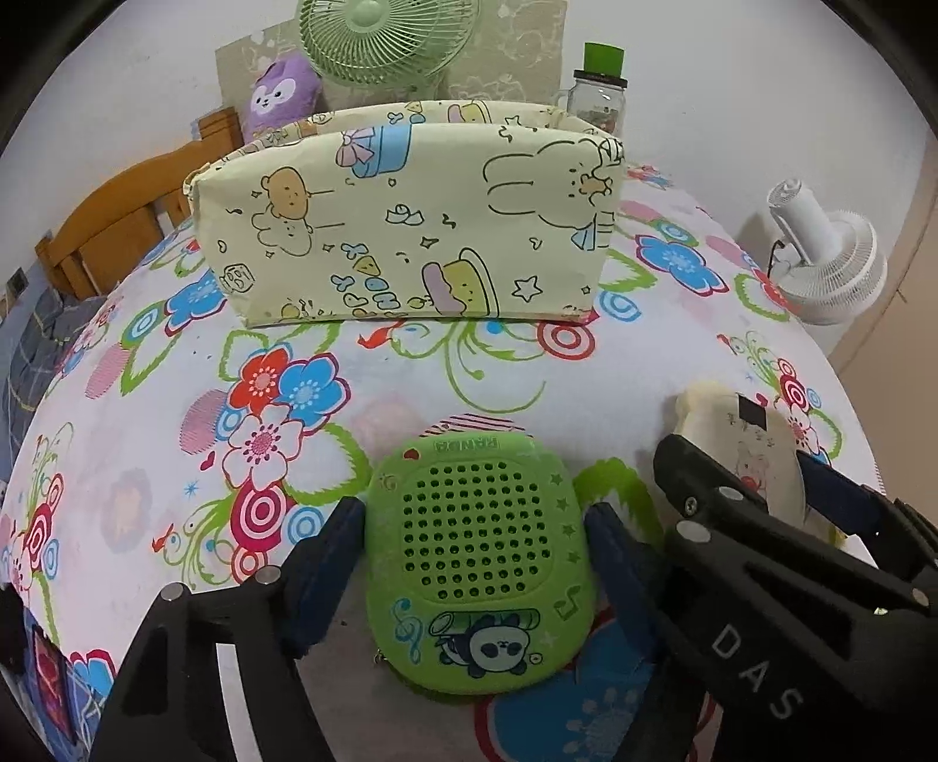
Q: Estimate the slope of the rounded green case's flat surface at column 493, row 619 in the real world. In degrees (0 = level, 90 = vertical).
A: 1°.
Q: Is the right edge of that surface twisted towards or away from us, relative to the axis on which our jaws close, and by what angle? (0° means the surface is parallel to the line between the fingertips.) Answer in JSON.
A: {"direction": "towards", "degrees": 1}
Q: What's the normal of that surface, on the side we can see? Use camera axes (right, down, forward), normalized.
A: (-0.02, -0.66, -0.75)
